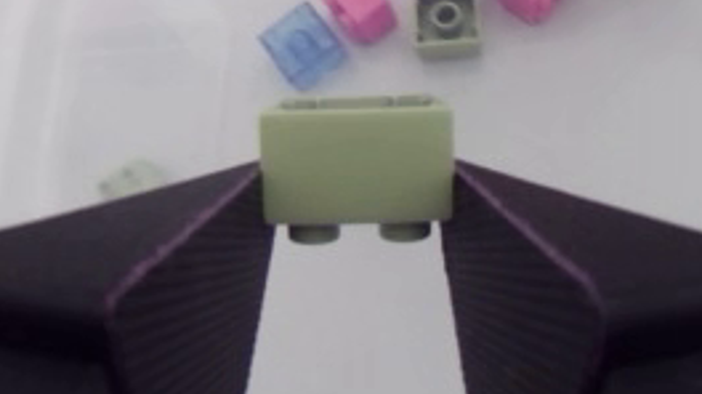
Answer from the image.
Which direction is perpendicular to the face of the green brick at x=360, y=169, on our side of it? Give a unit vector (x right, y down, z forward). [-0.05, 0.26, -0.96]
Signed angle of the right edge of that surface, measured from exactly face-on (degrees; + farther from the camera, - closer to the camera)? -2
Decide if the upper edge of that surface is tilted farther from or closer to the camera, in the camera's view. closer to the camera
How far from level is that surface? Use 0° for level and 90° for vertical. 25°
